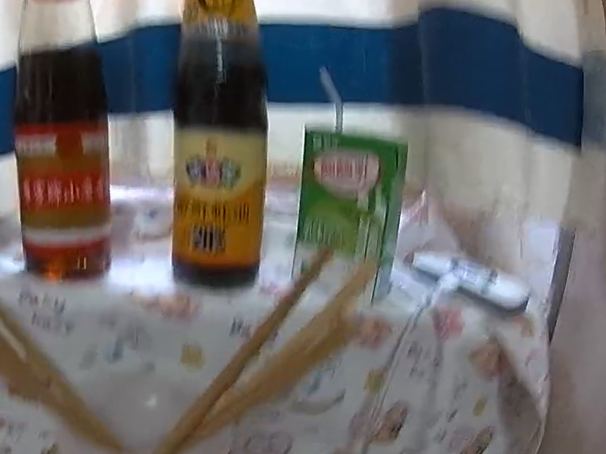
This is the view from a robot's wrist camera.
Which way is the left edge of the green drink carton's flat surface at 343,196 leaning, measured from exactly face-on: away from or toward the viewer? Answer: away
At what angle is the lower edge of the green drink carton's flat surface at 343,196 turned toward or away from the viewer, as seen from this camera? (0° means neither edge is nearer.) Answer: 3° away
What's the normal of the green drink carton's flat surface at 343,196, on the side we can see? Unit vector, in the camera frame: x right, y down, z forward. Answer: x=-0.41, y=0.11, z=-0.90
